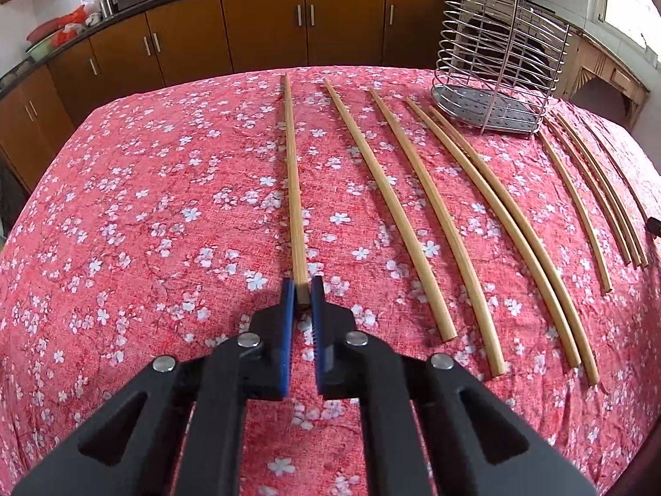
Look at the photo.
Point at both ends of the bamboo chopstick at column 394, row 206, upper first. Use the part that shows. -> column 323, row 80 and column 450, row 339
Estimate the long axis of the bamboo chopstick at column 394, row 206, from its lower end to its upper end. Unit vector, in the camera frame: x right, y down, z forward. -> x=-0.23, y=-0.83, z=0.51
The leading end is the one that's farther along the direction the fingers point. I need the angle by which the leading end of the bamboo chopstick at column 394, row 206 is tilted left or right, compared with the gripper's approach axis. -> 12° left
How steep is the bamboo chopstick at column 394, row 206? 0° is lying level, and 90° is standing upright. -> 0°
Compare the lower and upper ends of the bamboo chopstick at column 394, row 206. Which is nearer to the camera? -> The lower end
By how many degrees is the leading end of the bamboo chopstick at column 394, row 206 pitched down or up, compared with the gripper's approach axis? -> 36° up
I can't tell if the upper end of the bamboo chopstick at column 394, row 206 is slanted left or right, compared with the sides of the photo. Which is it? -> Left
